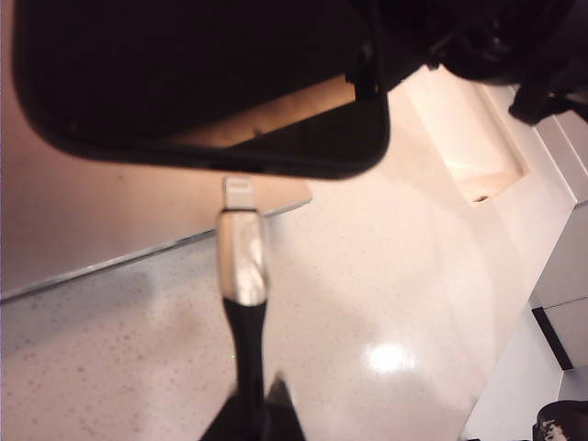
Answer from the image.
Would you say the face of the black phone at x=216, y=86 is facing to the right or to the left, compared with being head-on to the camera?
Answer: Right
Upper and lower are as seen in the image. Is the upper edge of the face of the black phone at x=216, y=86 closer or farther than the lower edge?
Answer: Farther
